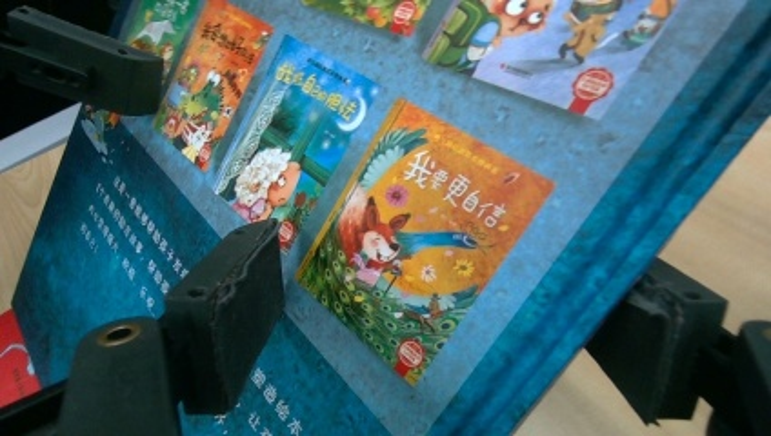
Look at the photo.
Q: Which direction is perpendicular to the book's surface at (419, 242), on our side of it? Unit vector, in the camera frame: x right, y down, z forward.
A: x=-0.49, y=-0.06, z=-0.87
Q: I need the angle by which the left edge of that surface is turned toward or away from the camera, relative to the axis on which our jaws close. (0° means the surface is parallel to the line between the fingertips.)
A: 30° away
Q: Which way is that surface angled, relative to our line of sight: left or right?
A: left
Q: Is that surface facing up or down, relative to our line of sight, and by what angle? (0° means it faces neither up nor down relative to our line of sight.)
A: 0°
